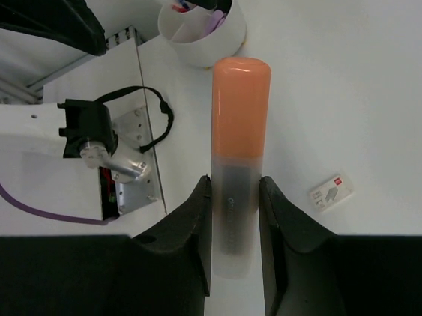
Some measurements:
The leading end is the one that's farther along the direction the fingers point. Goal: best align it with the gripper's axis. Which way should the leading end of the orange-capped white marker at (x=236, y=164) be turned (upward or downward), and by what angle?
Turn it 62 deg down
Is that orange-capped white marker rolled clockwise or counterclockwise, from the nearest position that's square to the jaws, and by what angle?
4 deg CW
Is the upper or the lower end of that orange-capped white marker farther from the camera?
Lower
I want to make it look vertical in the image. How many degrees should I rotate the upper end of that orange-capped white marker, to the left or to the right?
Turn it 3 deg left
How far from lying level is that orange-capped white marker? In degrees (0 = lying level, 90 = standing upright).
38 deg
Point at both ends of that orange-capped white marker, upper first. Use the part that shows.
(x=242, y=57) and (x=230, y=278)
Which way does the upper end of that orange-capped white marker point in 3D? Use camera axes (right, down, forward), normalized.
x=0.01, y=-0.91, z=-0.41
